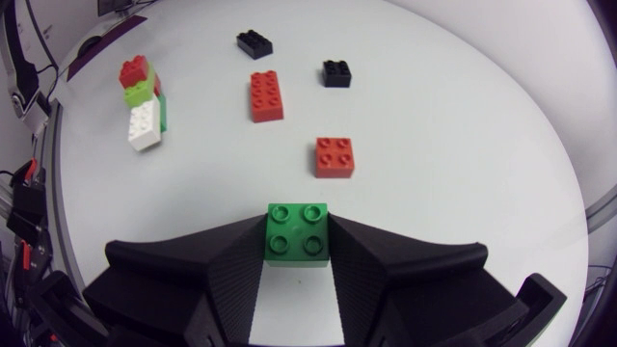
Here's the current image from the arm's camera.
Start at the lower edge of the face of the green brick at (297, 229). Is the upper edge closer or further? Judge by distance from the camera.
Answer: further
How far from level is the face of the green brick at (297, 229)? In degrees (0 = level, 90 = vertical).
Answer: 5°
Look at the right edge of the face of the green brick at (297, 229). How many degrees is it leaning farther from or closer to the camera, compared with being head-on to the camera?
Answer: closer to the camera by 3°
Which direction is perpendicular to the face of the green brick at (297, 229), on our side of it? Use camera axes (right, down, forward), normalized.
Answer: (-0.01, -0.40, -0.92)
